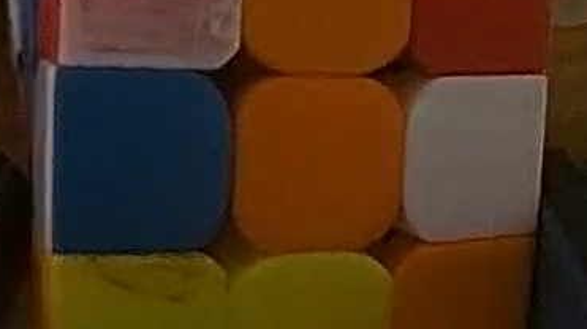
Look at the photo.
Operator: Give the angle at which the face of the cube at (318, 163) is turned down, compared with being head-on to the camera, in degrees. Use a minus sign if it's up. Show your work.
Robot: Normal (right, down, forward): x=0.31, y=0.19, z=-0.93
Result: 12
